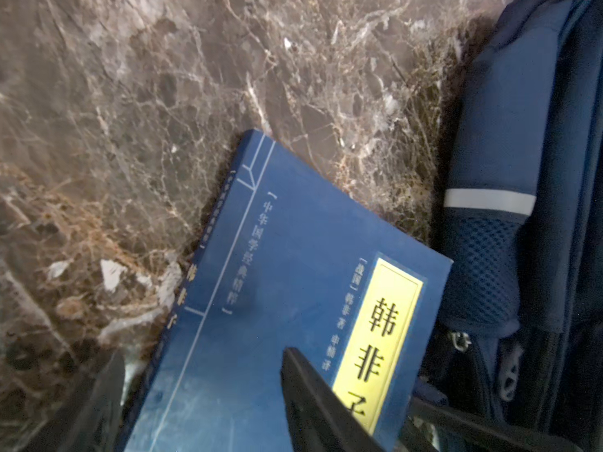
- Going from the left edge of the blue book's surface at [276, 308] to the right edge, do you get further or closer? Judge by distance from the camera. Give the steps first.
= Normal (right, down, forward): x=0.64, y=0.08, z=-0.77
Result: further
